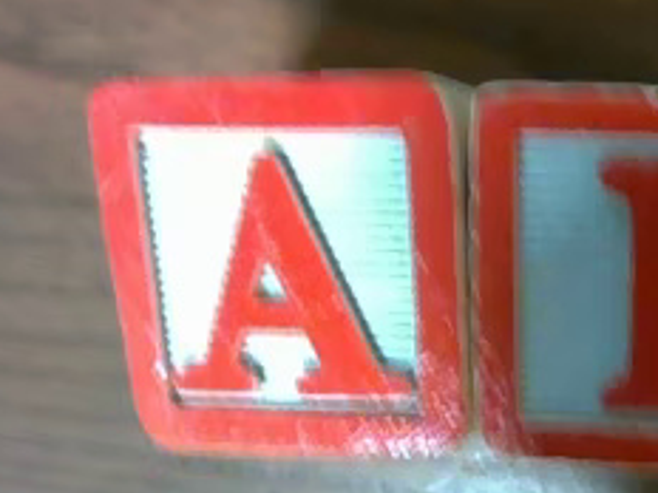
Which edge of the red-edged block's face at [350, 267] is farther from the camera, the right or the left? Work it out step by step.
Normal (right, down, forward): (-0.42, 0.06, -0.91)
Result: the left edge
